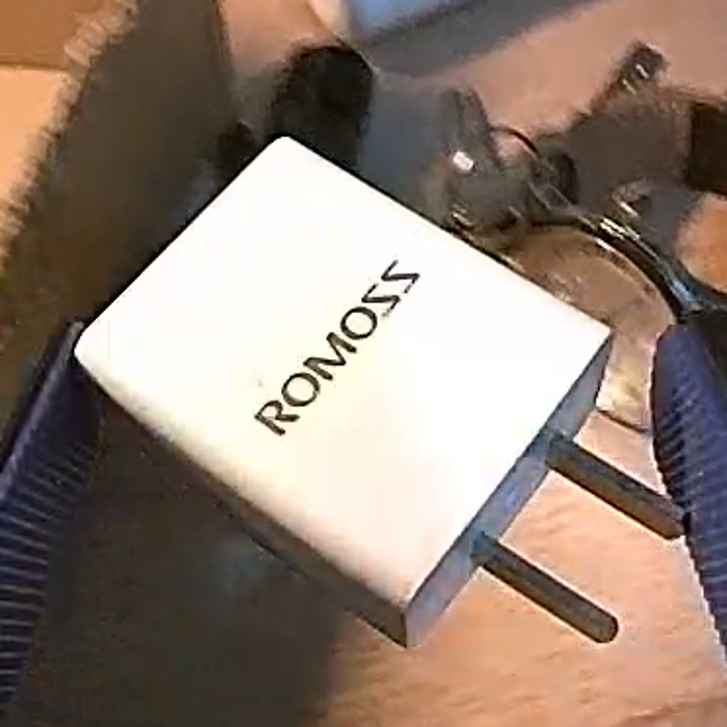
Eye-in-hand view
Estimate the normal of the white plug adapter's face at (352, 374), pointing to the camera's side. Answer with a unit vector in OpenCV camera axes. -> [-0.06, -0.42, -0.91]
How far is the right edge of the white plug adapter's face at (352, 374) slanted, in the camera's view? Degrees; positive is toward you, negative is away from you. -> 4
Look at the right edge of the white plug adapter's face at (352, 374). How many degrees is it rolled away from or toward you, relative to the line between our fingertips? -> 4 degrees toward.
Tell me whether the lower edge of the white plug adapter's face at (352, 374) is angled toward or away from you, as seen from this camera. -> Toward.
